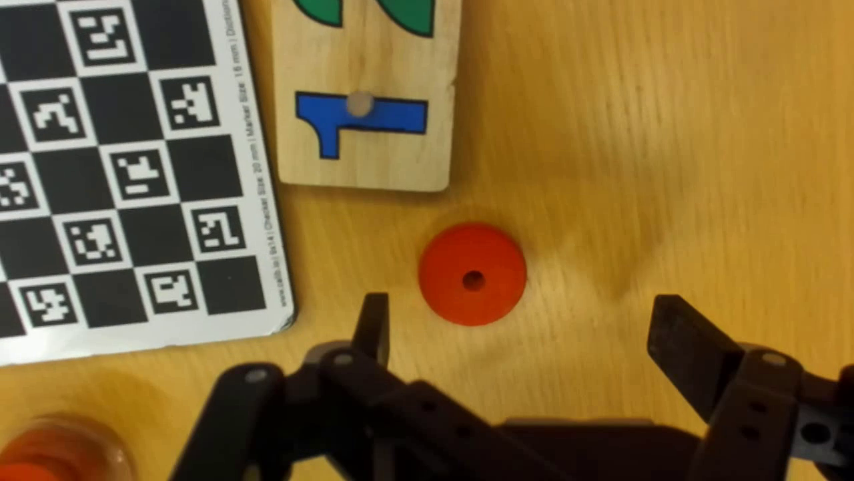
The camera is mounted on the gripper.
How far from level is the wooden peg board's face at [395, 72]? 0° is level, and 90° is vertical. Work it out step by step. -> Normal (right, down, forward): [0.00, 0.29, -0.96]
Up: [0.00, 0.29, -0.96]
Result: 0°.
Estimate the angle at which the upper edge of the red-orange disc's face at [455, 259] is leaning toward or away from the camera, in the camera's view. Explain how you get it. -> Normal (right, down, forward): [0.01, 0.26, -0.96]
Result: 18° toward the camera.
